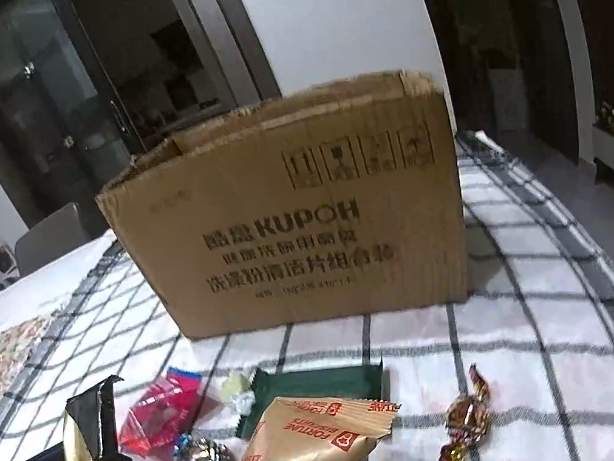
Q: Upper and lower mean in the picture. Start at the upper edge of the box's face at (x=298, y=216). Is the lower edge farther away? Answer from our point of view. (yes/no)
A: Yes
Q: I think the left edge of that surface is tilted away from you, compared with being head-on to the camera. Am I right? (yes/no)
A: Yes
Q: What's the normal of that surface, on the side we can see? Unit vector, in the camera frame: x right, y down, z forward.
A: x=-0.11, y=0.50, z=-0.86
